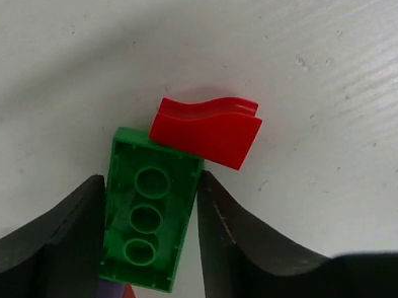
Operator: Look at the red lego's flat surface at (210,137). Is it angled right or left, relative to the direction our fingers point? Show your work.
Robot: Normal (right, down, forward): x=-0.10, y=0.48, z=-0.87
Fingers: x=-0.06, y=-0.80, z=0.60
Result: left
